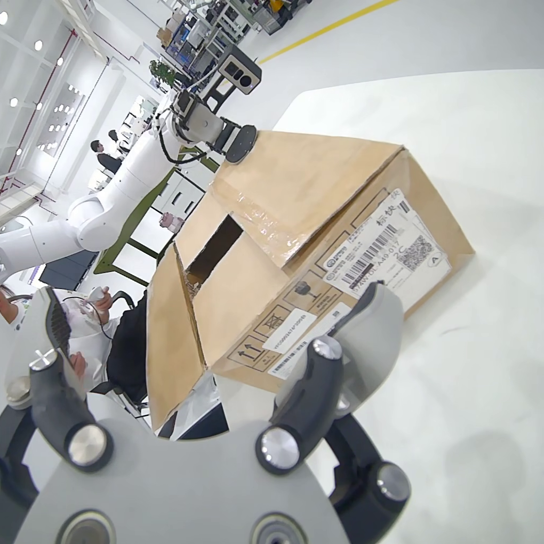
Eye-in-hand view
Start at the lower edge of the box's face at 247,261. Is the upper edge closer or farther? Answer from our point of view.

farther

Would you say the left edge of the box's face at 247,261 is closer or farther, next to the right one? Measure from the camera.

farther

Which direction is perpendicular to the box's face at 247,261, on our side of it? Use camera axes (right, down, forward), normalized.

x=-0.66, y=-0.40, z=-0.64

